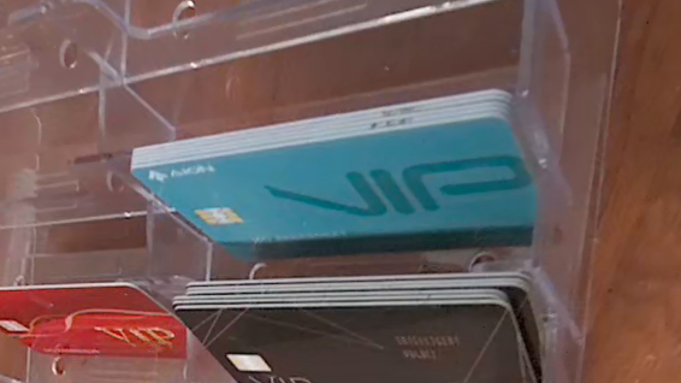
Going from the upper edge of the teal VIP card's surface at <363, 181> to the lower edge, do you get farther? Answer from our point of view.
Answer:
yep
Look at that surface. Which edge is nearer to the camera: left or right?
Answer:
right
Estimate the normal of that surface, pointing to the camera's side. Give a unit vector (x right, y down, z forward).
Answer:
[-0.14, 0.89, -0.44]
